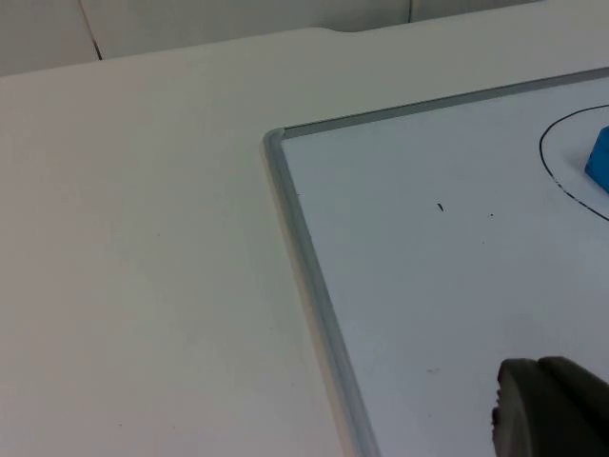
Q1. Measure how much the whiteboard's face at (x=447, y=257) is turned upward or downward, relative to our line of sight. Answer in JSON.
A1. {"direction": "up", "degrees": 39}

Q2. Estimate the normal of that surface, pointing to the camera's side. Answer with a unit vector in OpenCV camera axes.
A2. x=-0.06, y=-0.66, z=-0.75

